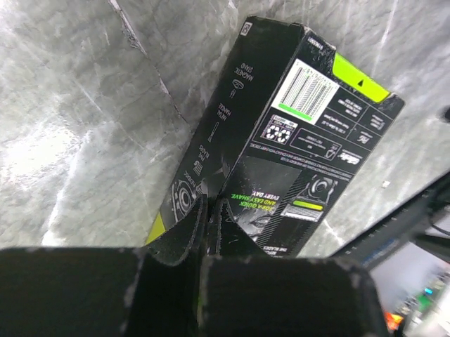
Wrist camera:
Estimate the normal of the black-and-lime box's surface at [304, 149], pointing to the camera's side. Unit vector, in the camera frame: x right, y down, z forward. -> [0.39, 0.52, -0.76]
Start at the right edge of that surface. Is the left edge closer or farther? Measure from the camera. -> closer
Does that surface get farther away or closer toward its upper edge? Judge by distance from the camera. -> closer
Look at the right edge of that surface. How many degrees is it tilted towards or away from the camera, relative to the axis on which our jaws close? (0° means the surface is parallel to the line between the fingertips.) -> away by 24°
